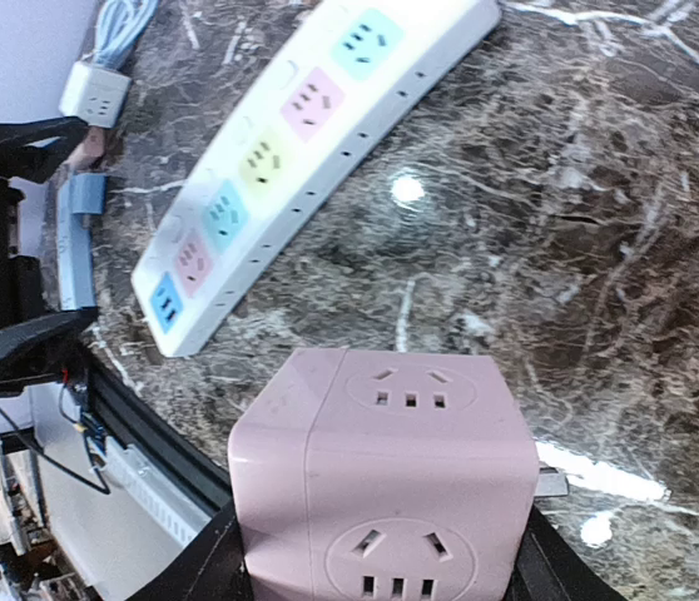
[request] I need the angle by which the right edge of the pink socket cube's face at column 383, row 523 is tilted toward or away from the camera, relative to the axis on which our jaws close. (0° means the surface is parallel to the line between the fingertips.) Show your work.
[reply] Normal (right, down, forward): [-0.15, 0.16, -0.98]
Line between the fingertips: [1.00, -0.01, -0.07]
Result: 5° toward
